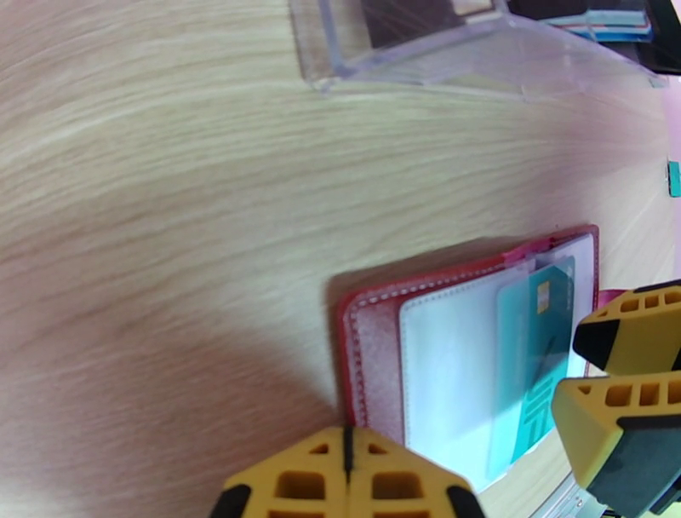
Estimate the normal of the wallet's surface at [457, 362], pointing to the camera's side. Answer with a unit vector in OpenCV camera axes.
[0.39, 0.08, -0.92]

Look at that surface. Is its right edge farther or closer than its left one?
Farther.

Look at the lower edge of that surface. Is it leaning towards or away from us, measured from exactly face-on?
Away from us.

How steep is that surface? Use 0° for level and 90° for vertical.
5°.

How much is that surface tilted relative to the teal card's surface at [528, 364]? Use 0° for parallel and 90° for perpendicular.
1°.

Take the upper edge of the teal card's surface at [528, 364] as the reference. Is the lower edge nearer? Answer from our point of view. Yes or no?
No.

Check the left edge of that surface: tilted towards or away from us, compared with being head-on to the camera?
Towards us.

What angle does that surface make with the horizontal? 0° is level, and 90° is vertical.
4°.

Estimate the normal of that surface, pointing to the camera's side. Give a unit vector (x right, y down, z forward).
[0.40, 0.08, -0.91]

